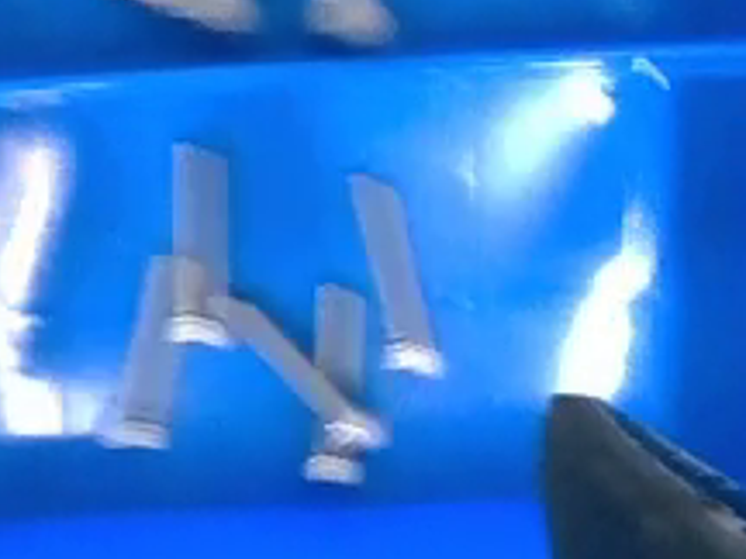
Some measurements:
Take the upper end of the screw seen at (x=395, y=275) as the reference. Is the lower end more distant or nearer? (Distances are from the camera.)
More distant.
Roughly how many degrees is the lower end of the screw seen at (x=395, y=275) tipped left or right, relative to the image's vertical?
Right by 13 degrees.
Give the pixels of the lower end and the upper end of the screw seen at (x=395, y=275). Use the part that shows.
(x=419, y=379) and (x=371, y=173)
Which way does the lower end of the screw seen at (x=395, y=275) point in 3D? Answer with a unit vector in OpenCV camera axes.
[0.22, 0.96, 0.18]
